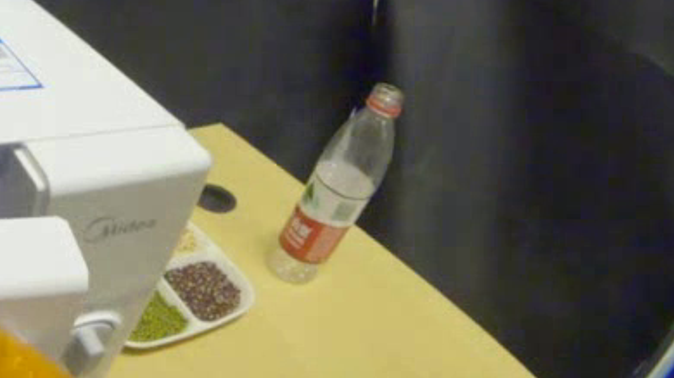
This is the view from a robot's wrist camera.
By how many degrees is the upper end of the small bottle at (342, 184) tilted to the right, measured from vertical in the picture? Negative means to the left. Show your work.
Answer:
Ends: upper (392, 85); lower (281, 279)
Result: 30
